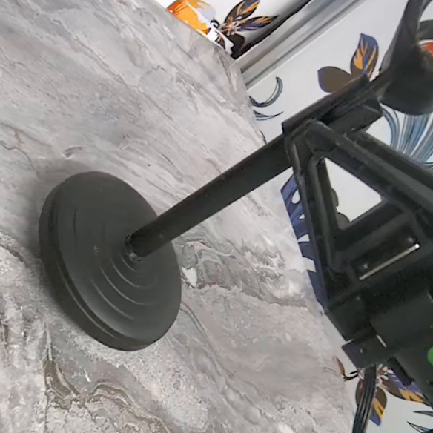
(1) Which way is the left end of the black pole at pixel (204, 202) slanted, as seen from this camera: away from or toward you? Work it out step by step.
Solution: Ends: left (130, 251); right (286, 149)
Axis, right to left (right, down, forward): [-0.76, 0.42, 0.49]
Result: Away.
